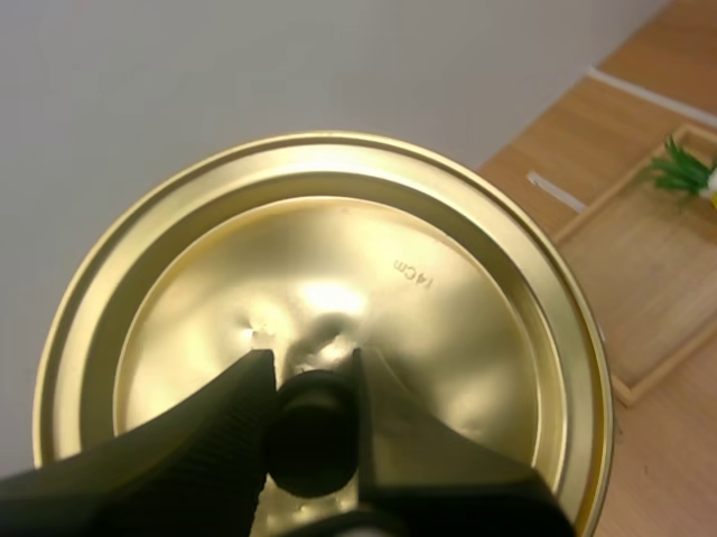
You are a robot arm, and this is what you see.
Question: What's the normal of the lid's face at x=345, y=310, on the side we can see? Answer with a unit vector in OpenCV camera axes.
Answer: x=0.03, y=-0.05, z=-1.00

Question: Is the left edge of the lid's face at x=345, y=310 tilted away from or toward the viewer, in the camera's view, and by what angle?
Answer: 0 degrees.

